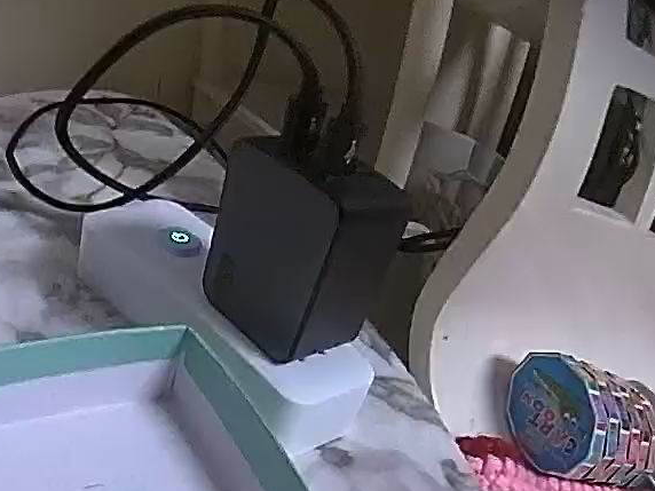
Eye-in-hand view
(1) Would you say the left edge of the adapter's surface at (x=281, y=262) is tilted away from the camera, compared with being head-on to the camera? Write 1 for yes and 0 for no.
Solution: 1
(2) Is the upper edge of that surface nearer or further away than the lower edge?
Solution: Nearer
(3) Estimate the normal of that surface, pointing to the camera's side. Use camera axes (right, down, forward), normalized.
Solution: (-0.59, 0.21, -0.78)
